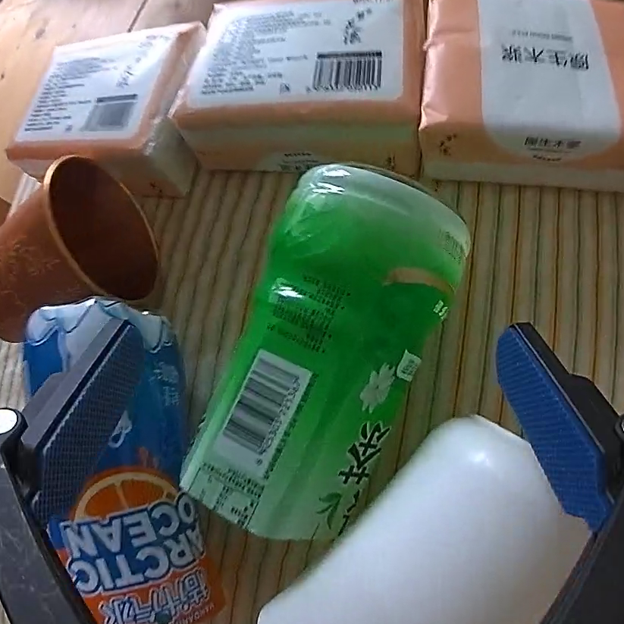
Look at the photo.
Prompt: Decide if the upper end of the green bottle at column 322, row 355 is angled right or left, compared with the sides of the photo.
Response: right

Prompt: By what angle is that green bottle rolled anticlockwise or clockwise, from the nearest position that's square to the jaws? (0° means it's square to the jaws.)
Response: clockwise by 23 degrees

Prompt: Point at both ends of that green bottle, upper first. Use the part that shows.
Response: column 388, row 173 and column 250, row 532

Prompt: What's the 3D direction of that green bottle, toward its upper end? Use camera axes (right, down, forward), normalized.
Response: [0.35, -0.94, 0.00]

